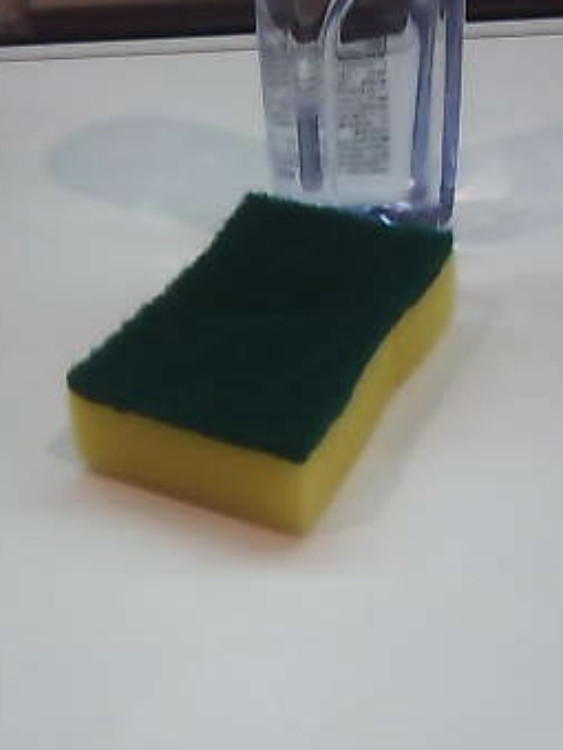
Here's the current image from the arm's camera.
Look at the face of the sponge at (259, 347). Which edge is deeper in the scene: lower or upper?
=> upper
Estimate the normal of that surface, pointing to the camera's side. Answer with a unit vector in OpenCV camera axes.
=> (-0.05, -0.77, -0.64)
